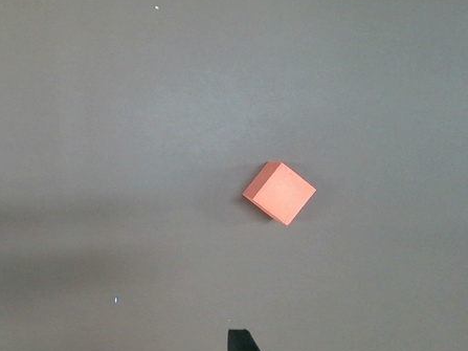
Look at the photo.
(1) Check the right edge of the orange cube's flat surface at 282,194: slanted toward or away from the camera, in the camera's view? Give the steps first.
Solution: Normal (right, down, forward): [0.18, 0.02, -0.98]
Result: away
